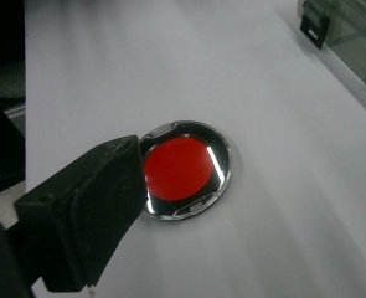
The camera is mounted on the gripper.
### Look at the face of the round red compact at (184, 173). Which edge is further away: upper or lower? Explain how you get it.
Normal (right, down, forward): [-0.27, -0.52, -0.81]
Result: upper

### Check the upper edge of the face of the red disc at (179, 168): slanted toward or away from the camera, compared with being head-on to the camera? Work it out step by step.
Normal (right, down, forward): [-0.27, -0.52, -0.81]
Result: away

